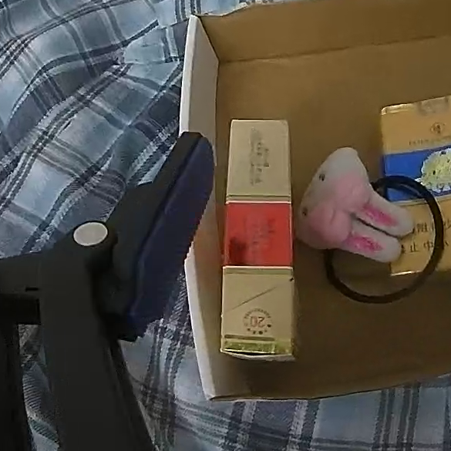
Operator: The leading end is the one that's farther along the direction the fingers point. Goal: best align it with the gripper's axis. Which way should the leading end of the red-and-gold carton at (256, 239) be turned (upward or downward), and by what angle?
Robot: Turn it 29 deg downward
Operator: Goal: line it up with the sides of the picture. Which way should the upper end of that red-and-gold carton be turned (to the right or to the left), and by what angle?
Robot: 0 deg
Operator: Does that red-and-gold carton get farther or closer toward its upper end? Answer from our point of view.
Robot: Farther
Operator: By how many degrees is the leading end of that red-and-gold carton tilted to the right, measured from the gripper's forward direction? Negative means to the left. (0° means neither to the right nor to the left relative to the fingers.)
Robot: -4
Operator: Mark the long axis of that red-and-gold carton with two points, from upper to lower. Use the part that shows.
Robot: (259, 119) and (257, 358)
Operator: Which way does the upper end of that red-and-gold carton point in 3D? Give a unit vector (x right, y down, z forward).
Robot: (0.06, -0.94, 0.34)
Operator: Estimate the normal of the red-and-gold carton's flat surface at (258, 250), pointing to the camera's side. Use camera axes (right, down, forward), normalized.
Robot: (-0.16, -0.34, -0.93)
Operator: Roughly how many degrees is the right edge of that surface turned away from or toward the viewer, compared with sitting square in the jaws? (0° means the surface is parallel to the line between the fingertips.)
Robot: 1 deg away from the viewer
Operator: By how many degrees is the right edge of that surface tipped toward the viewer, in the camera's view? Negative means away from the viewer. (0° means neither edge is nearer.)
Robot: 6
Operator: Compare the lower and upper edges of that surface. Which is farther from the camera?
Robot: The upper edge
